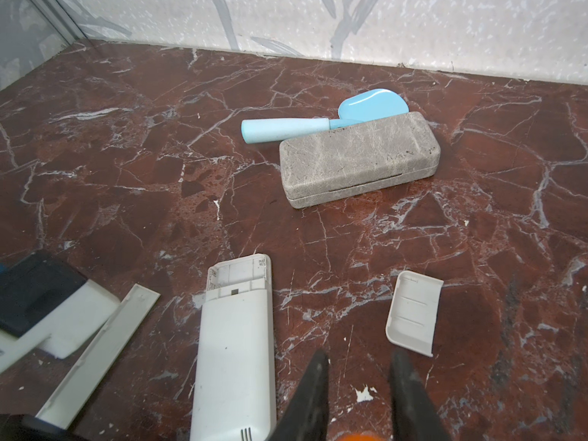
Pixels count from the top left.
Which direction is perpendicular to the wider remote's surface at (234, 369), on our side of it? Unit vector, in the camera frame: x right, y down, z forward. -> x=-0.27, y=-0.52, z=-0.81
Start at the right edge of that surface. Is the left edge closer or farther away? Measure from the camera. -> Farther away.
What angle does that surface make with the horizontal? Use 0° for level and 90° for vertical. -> 1 degree.
